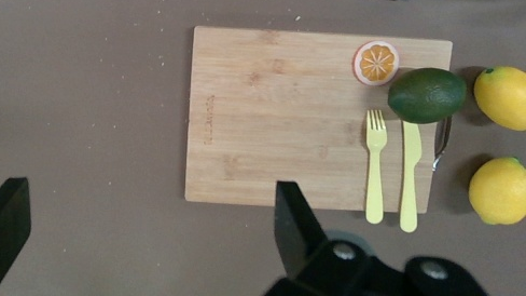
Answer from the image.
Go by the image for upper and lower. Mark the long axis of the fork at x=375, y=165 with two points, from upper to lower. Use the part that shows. x=376, y=110 and x=373, y=223
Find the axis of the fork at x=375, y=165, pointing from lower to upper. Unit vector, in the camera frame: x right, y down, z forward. (-0.01, -0.89, -0.45)
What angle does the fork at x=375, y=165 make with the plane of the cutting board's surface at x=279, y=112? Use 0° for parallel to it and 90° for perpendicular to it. 3 degrees
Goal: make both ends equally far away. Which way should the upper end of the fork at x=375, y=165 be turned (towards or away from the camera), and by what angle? turn it 28 degrees away from the camera
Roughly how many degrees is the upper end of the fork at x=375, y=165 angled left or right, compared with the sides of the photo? 2 degrees right
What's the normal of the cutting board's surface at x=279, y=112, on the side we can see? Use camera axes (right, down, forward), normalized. (0.15, 0.40, -0.91)
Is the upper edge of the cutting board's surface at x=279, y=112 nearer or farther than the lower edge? nearer
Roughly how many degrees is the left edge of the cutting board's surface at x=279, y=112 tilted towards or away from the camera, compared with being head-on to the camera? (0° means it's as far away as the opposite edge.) 11 degrees towards
